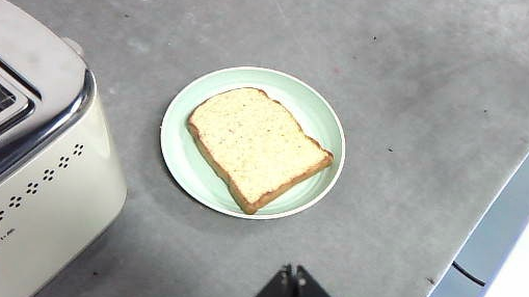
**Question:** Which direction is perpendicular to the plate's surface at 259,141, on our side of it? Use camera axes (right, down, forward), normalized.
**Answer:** x=0.11, y=-0.57, z=-0.81

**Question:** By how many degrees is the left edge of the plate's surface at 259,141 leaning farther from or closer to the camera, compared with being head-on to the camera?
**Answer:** closer by 7°

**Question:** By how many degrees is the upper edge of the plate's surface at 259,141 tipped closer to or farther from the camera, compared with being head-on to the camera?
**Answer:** farther by 36°

